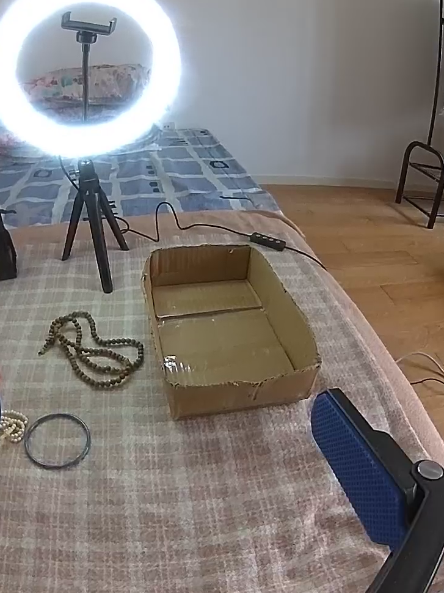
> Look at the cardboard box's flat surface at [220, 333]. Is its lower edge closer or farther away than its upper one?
Closer.
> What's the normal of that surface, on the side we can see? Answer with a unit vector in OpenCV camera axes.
x=0.06, y=-0.80, z=-0.59
